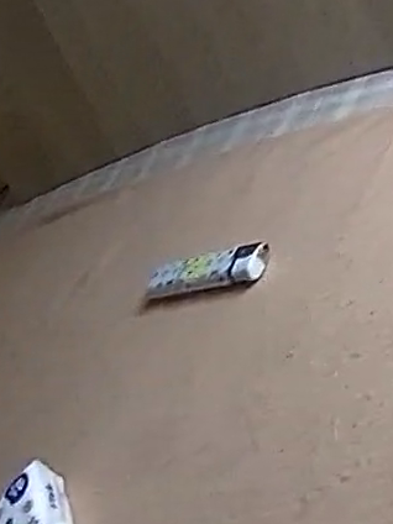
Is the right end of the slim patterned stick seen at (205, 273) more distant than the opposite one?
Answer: Nope.
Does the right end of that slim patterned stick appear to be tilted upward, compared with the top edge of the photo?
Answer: Yep.
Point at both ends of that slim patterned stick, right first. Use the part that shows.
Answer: (269, 259) and (142, 289)
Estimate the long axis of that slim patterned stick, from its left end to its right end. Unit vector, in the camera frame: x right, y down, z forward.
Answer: (0.70, -0.15, -0.70)
